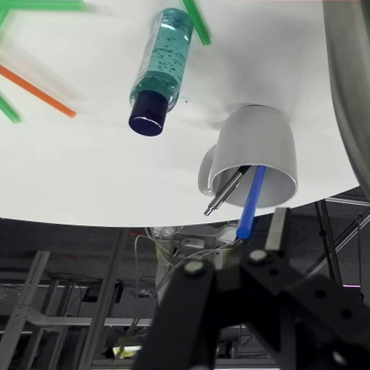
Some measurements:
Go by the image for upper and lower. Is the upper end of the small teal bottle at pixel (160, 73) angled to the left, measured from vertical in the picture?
no
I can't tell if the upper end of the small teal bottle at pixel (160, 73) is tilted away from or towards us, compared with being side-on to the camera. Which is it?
away from us
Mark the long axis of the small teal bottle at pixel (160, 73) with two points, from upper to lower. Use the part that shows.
(178, 8) and (143, 135)
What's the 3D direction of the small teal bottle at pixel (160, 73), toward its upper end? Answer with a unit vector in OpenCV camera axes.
[0.16, -0.87, 0.46]
